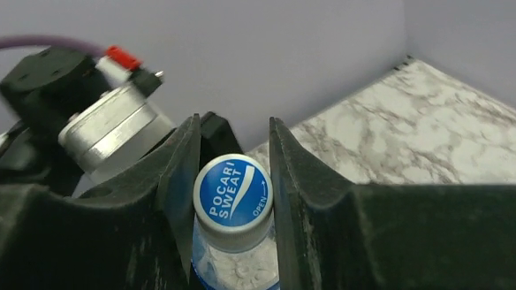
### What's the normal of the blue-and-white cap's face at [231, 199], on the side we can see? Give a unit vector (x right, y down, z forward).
[-0.08, -0.33, -0.94]

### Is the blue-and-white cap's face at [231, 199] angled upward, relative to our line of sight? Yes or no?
Yes.

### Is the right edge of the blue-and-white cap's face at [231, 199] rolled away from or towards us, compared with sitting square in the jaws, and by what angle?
Towards us by 4°.

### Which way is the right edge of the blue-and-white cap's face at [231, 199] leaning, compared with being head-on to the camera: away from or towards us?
Towards us.

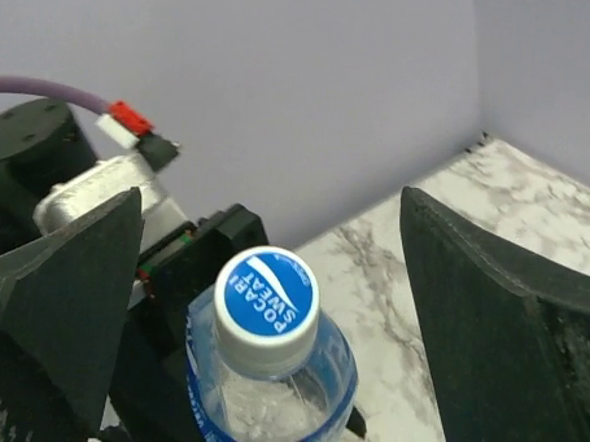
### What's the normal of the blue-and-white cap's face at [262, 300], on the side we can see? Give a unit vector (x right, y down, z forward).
[0.06, -0.40, -0.91]

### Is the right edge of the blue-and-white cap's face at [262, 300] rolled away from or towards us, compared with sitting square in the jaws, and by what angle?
Away from us by 4°.

